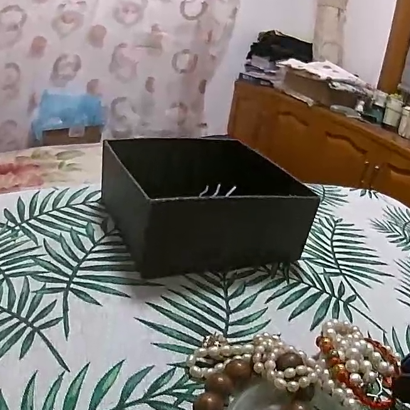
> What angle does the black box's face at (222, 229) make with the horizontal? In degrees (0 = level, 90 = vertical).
89 degrees
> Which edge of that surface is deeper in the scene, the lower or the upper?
lower
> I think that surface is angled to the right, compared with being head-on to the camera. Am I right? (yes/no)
yes
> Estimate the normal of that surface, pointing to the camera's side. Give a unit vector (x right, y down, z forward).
(0.40, 0.46, -0.79)
